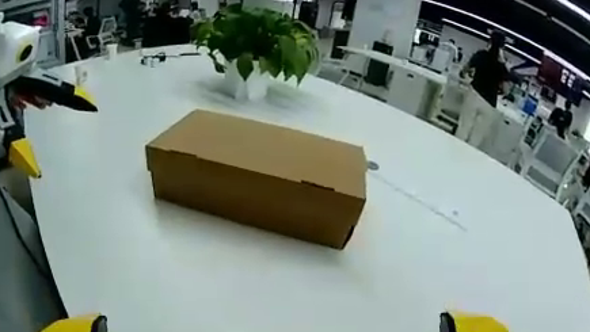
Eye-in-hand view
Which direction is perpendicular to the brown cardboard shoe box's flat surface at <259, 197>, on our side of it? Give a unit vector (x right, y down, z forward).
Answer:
(-0.19, 0.49, -0.85)
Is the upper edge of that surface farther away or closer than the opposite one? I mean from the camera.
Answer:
Closer.
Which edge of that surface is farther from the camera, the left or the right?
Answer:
Left.
